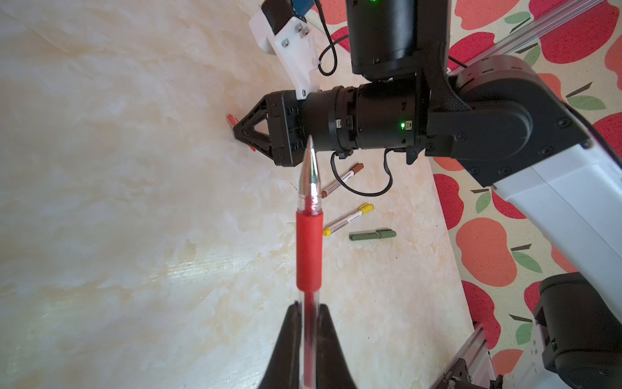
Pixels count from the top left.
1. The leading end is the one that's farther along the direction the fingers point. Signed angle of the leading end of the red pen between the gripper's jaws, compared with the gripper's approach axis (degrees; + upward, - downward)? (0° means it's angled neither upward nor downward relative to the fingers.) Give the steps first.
Ends: upper [310, 135]; lower [308, 388]
Axis, lower to upper (right, down, forward): [0.01, -0.99, -0.16]
Fingers: [-0.03, -0.46, 0.88]
Result: 71
